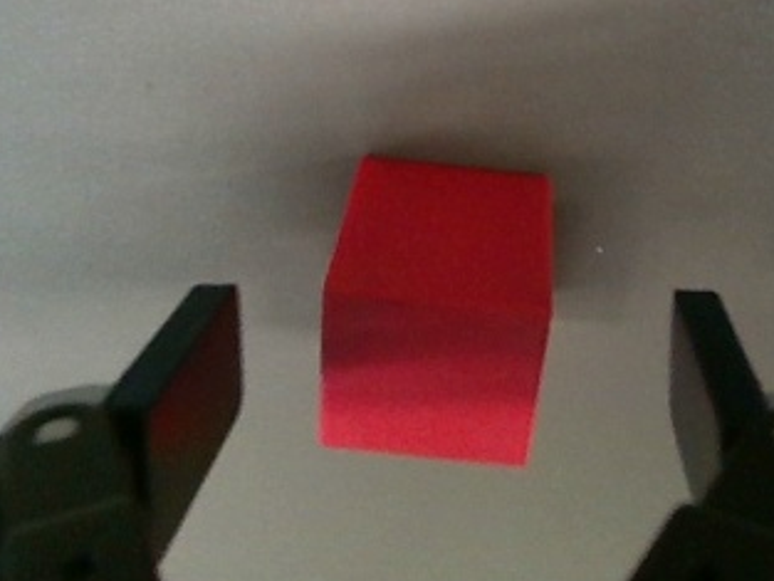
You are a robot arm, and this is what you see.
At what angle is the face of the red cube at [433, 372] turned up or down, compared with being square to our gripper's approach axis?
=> Down by 16°
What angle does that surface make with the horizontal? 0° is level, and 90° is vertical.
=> 3°
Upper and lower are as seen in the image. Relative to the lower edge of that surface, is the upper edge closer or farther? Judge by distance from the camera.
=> Closer
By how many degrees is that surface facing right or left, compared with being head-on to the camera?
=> Left by 8°
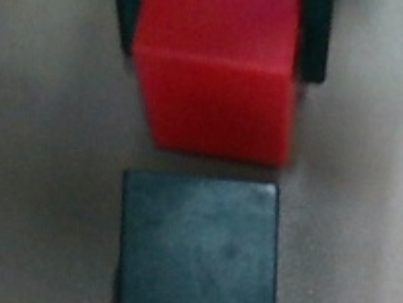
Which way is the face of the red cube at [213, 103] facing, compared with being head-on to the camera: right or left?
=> Left
